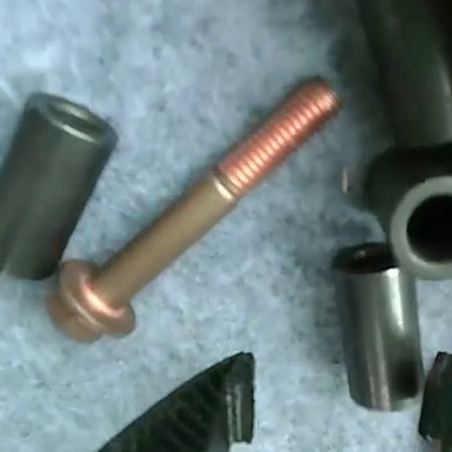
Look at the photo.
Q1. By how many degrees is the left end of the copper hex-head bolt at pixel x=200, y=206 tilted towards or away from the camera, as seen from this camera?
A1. Away by 14°

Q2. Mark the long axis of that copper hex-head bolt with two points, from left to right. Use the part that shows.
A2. x=62, y=330 and x=332, y=88

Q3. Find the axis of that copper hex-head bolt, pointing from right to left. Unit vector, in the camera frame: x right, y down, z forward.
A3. x=-0.73, y=0.65, z=0.21

